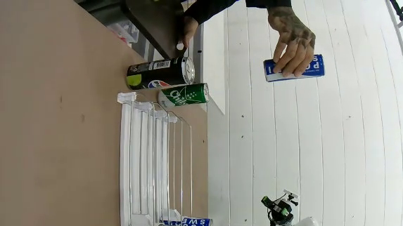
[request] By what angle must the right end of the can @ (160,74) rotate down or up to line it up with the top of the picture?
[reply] Turn it down by 8°
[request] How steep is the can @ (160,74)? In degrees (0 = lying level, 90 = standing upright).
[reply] 87°
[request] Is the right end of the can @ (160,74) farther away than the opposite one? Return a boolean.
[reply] False
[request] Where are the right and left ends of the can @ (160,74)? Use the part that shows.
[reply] (194,70) and (126,79)
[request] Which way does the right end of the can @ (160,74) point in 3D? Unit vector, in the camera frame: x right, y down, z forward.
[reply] [0.97, -0.05, -0.24]
